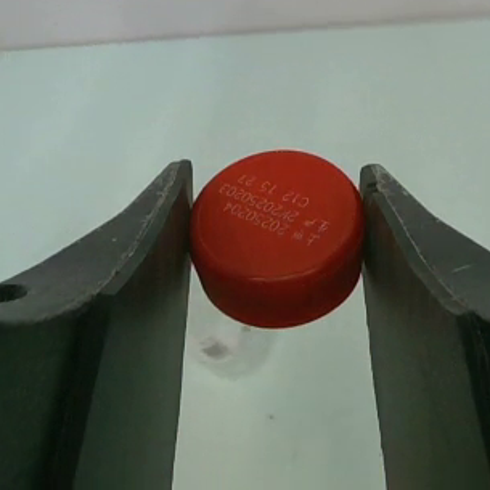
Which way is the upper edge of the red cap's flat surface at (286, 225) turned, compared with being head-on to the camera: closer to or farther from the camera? Farther.
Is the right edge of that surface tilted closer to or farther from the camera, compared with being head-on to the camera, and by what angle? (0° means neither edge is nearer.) Closer by 7 degrees.
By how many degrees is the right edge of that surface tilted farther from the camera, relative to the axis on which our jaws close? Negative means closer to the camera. -5
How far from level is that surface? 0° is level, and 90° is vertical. 15 degrees.
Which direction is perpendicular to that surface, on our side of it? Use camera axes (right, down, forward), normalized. (-0.14, -0.59, -0.79)
